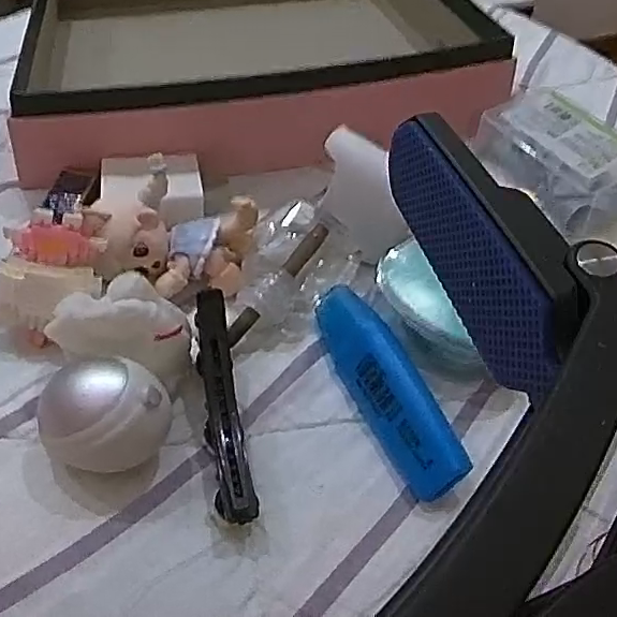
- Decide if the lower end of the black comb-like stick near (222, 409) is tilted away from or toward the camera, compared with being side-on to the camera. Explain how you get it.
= Ends: lower (239, 526); upper (203, 288)
Axis, upper to lower (right, down, forward): x=0.25, y=0.83, z=-0.50
Result: toward
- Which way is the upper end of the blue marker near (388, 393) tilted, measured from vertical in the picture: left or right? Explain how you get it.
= Ends: upper (322, 292); lower (453, 491)
Result: left
